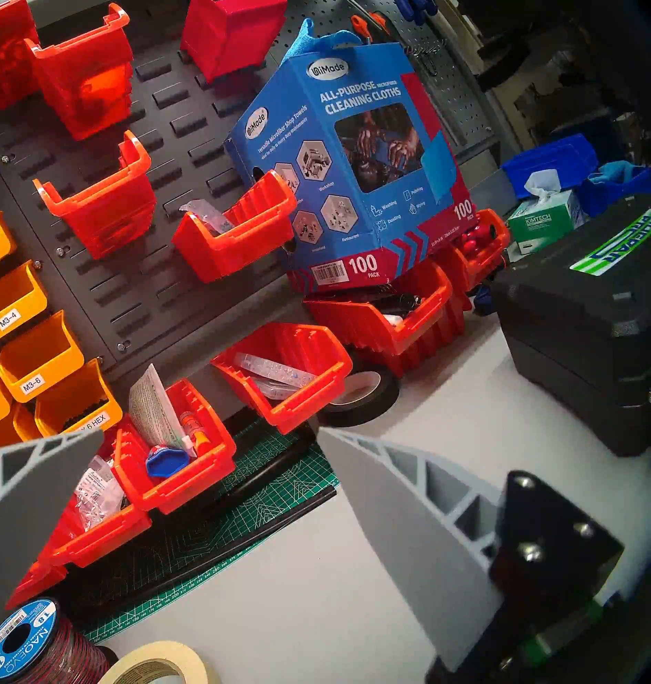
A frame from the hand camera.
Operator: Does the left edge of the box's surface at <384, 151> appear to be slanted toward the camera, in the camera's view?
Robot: yes
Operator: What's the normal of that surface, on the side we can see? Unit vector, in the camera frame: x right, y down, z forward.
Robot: (0.59, 0.08, -0.80)
